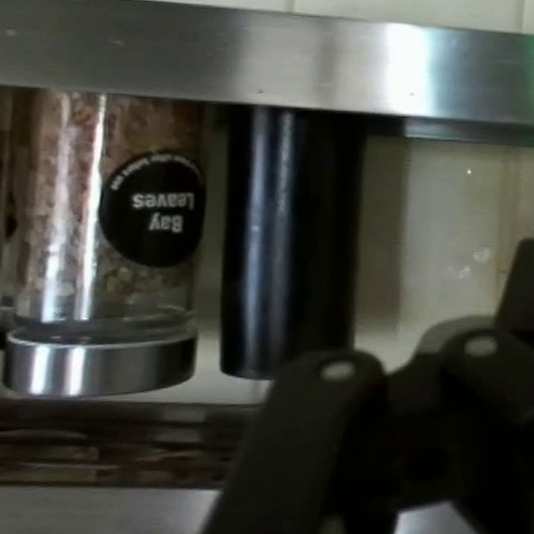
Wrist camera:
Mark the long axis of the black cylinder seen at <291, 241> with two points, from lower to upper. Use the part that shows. <284, 377> and <298, 108>
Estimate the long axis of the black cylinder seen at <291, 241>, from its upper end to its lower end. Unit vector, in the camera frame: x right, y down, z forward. x=-0.02, y=0.99, z=0.13
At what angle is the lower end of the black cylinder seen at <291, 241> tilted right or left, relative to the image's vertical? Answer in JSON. {"direction": "left", "degrees": 3}
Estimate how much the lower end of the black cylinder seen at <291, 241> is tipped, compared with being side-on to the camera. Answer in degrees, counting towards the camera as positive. -6
